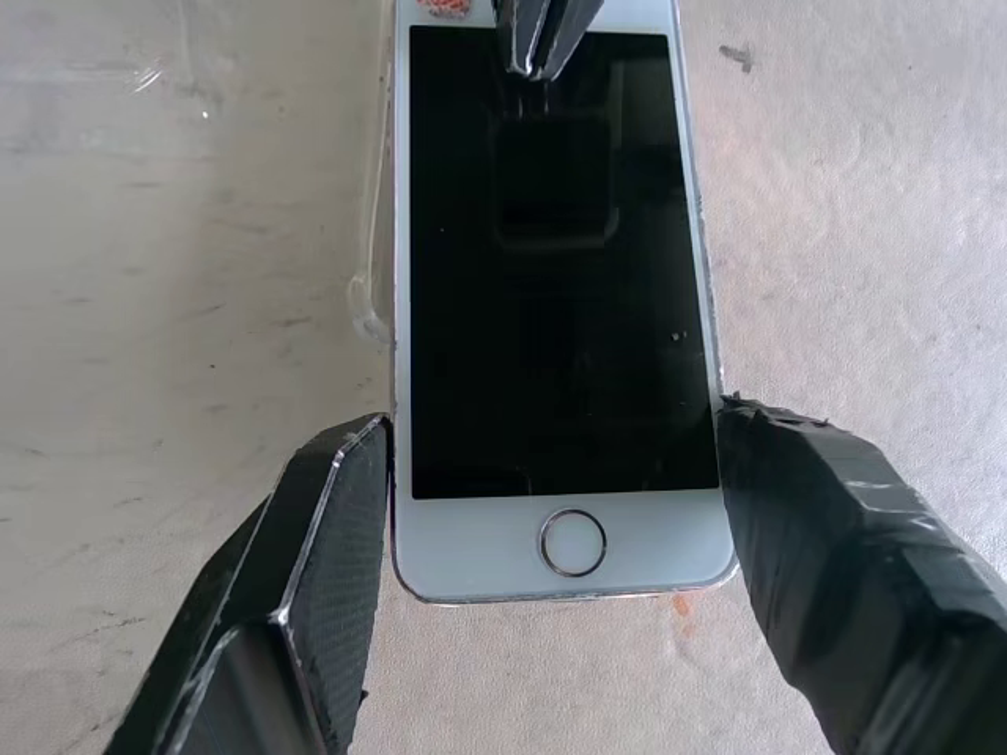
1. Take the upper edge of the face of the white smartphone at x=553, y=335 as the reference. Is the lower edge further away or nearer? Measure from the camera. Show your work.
Normal (right, down, forward): (0.05, -0.21, -0.98)
Result: Nearer.
